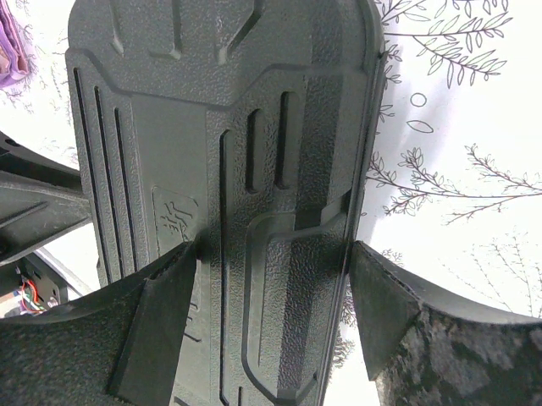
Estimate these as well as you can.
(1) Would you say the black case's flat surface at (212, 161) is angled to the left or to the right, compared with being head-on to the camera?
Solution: To the left.
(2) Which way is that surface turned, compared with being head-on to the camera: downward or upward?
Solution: Downward.
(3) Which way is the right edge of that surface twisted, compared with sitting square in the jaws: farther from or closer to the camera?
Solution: Closer to the camera.
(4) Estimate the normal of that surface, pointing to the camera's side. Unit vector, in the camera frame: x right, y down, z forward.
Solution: x=-0.53, y=0.27, z=-0.80
